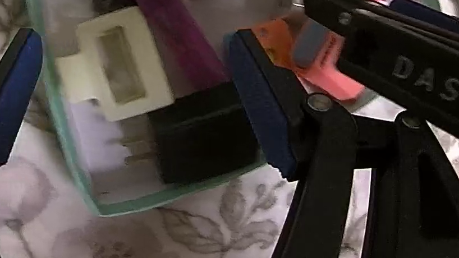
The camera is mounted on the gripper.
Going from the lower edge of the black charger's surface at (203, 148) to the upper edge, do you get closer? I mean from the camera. Yes.
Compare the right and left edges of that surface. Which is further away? Right.
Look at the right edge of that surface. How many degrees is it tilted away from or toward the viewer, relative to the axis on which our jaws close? 6 degrees away.
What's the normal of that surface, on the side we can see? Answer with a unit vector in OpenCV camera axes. (0.37, 0.49, -0.79)
